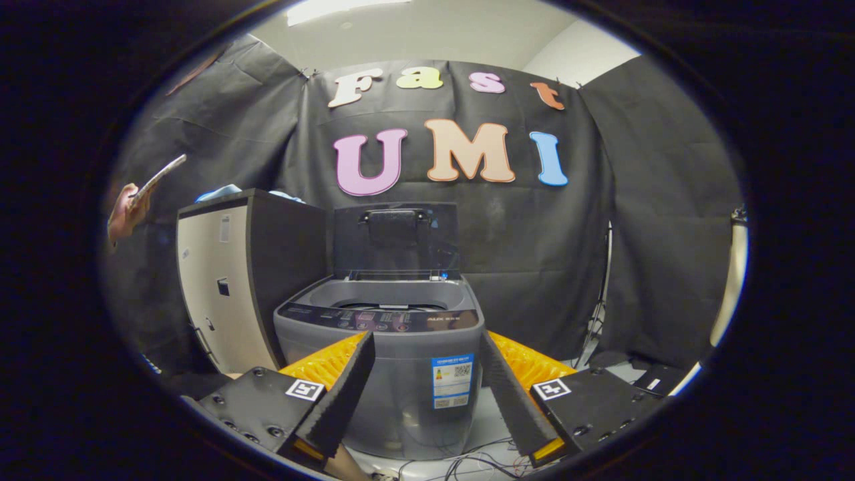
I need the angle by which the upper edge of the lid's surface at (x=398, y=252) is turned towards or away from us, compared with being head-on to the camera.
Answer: 5° towards
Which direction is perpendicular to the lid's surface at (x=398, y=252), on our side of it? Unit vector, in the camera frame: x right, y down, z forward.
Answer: x=-0.04, y=0.02, z=-1.00
